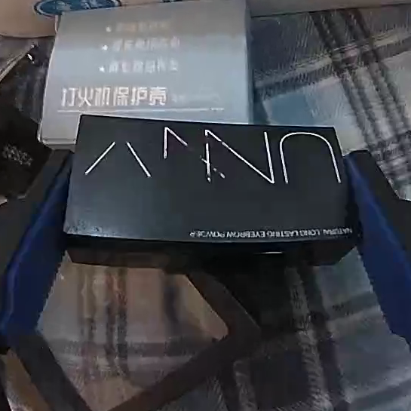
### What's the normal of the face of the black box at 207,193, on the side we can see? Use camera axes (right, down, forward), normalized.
(0.12, -0.39, -0.91)

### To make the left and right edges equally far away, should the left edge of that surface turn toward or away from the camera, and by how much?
turn it 8 deg away from the camera

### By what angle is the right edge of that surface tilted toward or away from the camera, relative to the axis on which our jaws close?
7 deg away

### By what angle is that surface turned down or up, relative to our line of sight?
24 deg up

